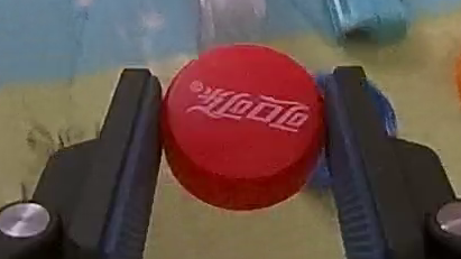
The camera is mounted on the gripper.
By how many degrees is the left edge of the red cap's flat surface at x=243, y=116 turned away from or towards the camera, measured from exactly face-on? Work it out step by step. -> Normal (right, down, forward): [-0.06, -0.45, -0.89]
Result: 3° away
